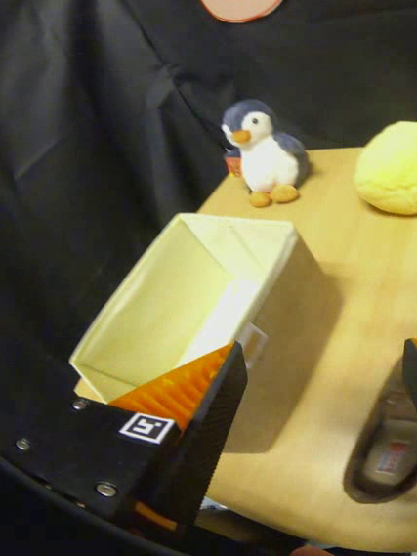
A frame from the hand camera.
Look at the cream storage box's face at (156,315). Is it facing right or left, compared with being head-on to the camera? right
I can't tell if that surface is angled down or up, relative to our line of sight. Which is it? down
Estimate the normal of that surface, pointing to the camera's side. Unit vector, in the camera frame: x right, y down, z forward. [0.59, 0.23, -0.77]
